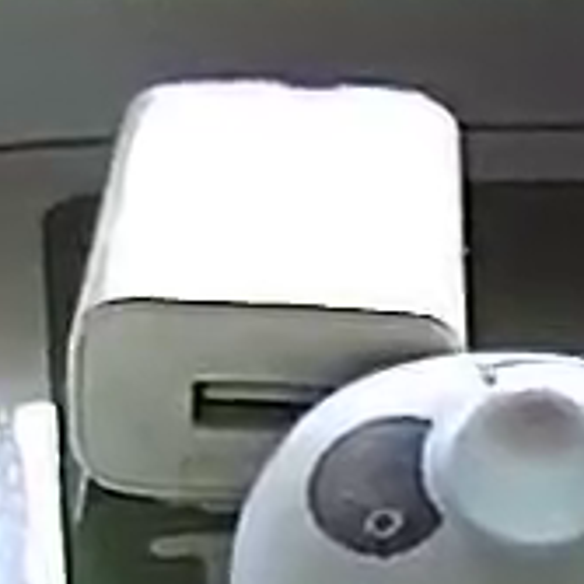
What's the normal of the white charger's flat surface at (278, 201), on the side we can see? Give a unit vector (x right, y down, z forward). (0.05, -0.84, -0.54)
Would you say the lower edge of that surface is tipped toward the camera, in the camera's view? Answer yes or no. yes
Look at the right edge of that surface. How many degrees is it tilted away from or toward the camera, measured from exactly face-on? away from the camera by 6 degrees
